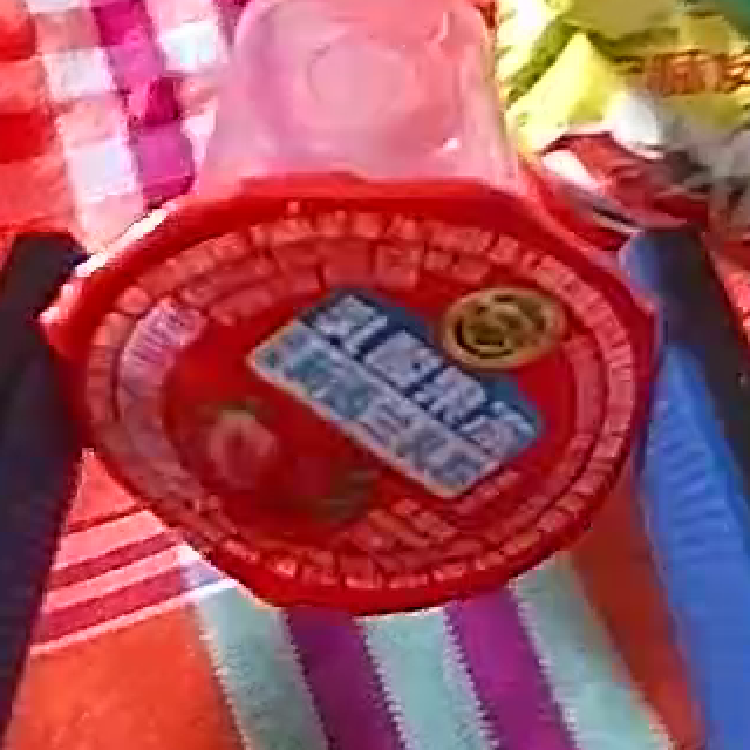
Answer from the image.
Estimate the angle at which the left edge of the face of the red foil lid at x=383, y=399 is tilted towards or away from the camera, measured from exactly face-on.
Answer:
5° towards.
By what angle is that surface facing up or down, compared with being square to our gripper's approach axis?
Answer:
5° down.
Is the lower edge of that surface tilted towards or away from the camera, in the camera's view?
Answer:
Away.
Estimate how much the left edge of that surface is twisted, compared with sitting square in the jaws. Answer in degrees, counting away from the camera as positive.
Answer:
-2
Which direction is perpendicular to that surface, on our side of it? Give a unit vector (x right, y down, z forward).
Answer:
(0.06, 0.63, -0.77)
